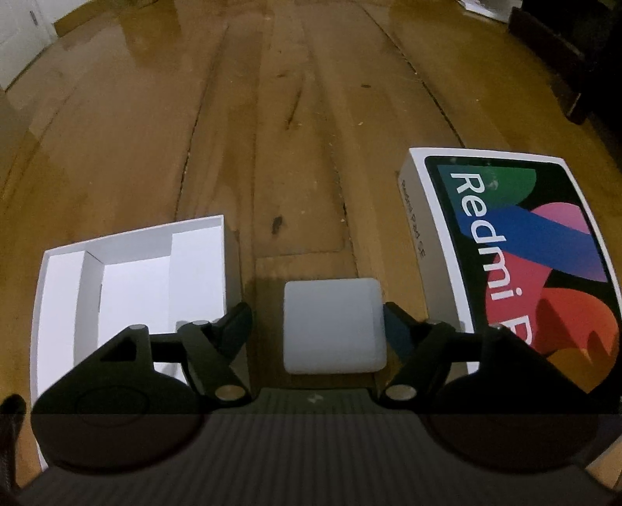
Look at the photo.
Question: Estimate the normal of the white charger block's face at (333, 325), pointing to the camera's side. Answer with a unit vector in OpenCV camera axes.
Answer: (-0.05, -0.42, -0.90)

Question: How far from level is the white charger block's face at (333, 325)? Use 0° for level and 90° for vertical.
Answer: 2 deg

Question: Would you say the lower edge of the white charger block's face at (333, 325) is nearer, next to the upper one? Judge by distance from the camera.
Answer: yes

